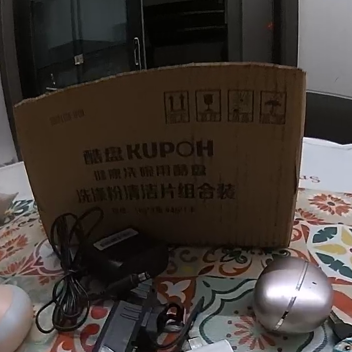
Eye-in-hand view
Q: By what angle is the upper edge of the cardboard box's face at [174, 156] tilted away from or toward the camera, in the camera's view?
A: Toward by 18°
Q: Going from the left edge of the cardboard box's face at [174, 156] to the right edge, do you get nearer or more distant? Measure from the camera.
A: Nearer
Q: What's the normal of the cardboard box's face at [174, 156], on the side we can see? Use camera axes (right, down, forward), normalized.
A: x=-0.23, y=0.37, z=-0.90
